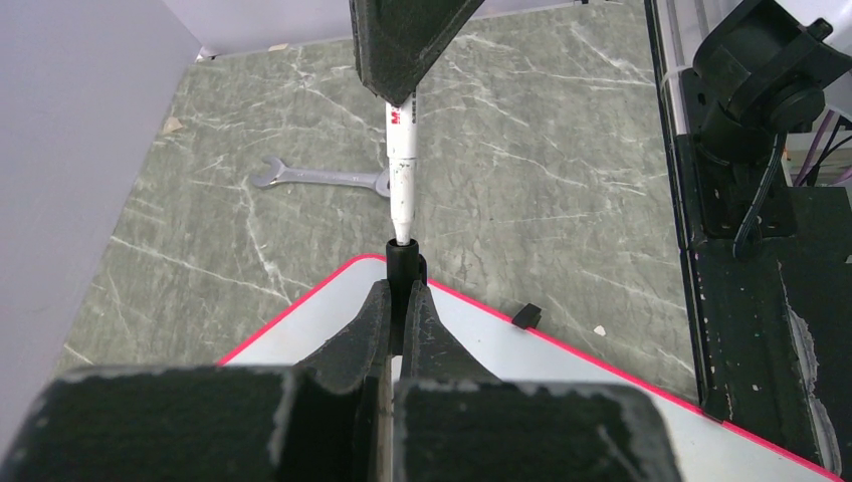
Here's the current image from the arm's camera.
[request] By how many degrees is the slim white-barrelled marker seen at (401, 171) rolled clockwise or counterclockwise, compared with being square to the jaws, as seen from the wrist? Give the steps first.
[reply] Ends: upper (400, 92); lower (402, 245)
Axis, lower to upper (right, down, forward): x=0.01, y=-0.92, z=-0.39
Fingers: x=0.01, y=-0.77, z=0.64
Result: 0 degrees
